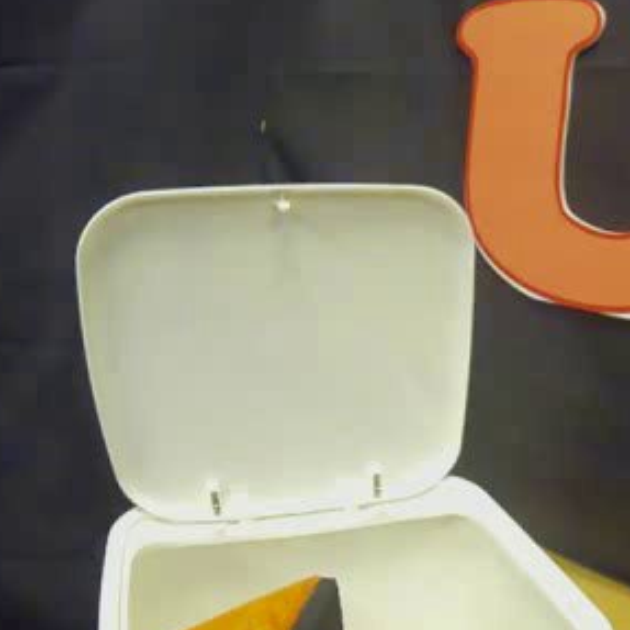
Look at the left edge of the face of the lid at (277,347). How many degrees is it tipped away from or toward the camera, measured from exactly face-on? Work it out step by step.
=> Normal (right, down, forward): [0.21, 0.31, -0.93]
Result: toward by 10 degrees
